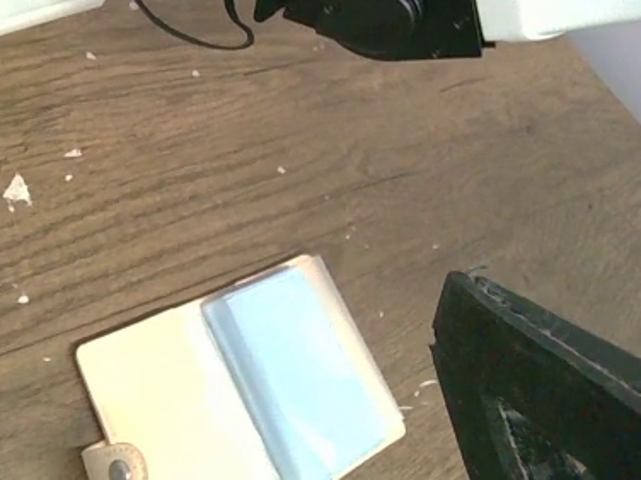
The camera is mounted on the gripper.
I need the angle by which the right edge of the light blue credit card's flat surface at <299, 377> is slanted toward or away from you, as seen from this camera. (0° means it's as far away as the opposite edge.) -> Away by 33°.
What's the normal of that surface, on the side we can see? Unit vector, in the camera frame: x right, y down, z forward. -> x=0.55, y=-0.34, z=-0.76
